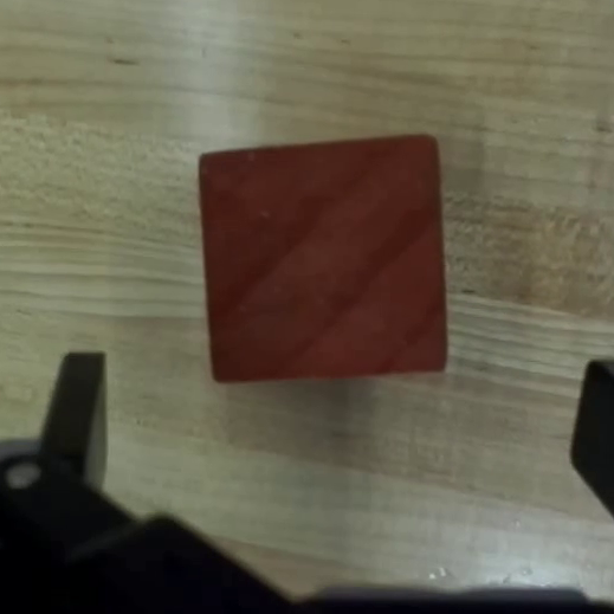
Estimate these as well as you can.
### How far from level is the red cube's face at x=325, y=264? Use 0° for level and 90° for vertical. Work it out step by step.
Normal (right, down, forward): (0.01, 0.19, -0.98)
Up: (0.04, 0.11, -0.99)
Result: 5°

